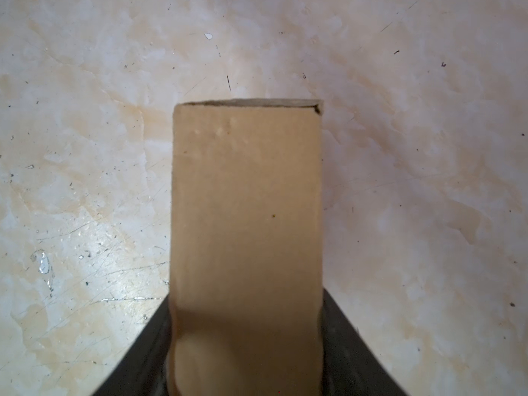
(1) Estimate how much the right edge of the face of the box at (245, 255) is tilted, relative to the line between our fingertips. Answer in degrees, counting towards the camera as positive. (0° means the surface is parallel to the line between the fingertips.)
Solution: 4
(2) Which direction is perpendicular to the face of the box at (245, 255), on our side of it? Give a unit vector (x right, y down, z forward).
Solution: x=0.03, y=0.03, z=-1.00
